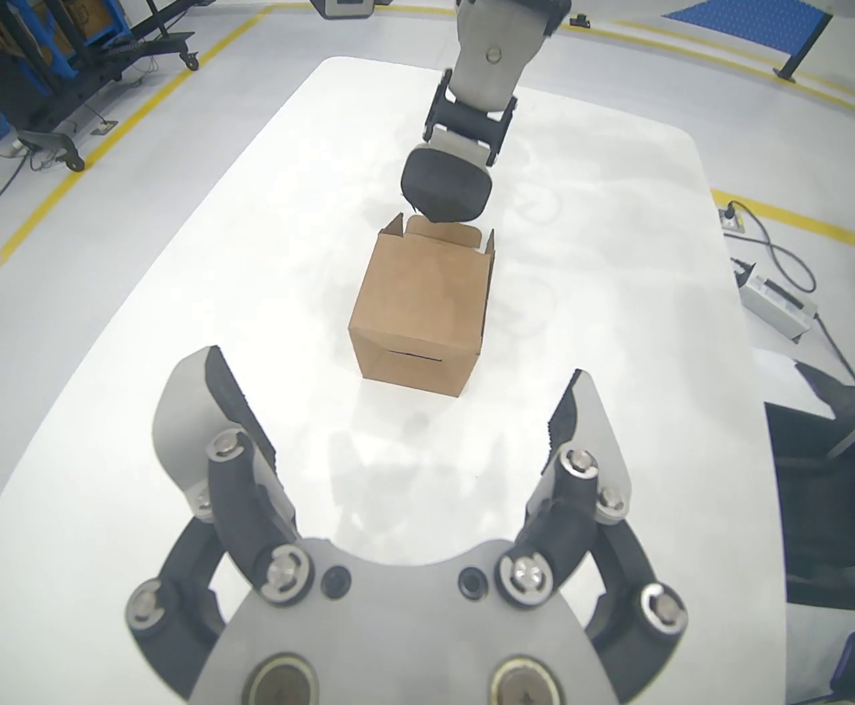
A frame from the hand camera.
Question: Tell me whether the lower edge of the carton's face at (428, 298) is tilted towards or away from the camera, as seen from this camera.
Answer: Towards.

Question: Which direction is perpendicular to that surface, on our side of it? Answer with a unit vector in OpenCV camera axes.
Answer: [0.09, -0.41, -0.91]

